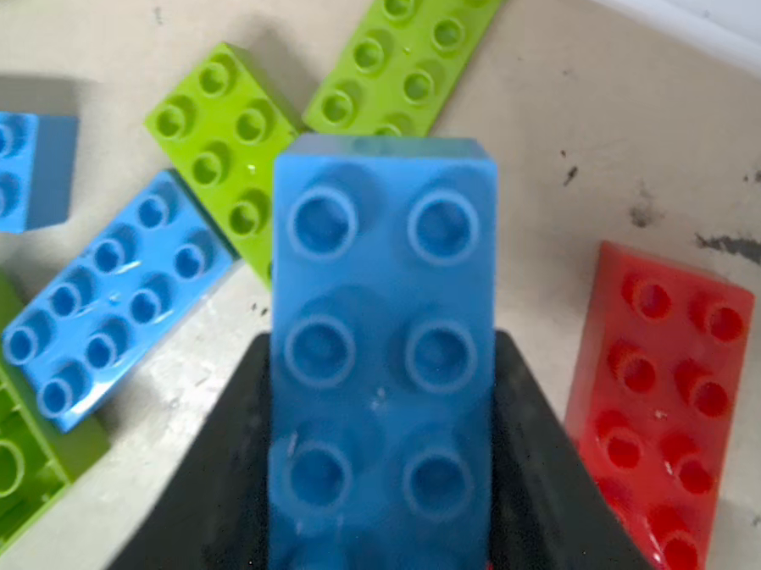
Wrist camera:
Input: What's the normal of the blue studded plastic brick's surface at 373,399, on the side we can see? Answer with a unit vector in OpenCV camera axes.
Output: x=0.01, y=0.29, z=-0.96
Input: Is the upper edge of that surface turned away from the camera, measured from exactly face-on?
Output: No.
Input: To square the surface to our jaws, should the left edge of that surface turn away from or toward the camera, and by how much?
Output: 0 degrees.
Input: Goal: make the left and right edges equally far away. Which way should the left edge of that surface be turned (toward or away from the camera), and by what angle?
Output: 0 degrees.
